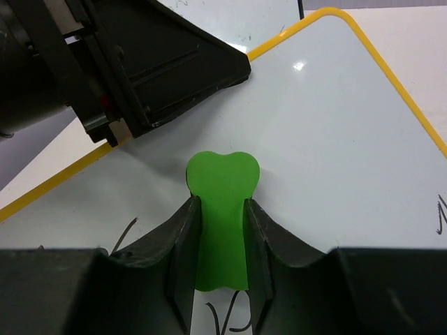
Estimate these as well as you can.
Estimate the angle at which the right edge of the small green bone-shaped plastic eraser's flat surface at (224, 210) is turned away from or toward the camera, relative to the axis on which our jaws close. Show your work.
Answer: Normal (right, down, forward): [0.09, -0.05, -1.00]
Line between the fingertips: [1.00, 0.00, 0.01]
Result: Away by 4 deg.
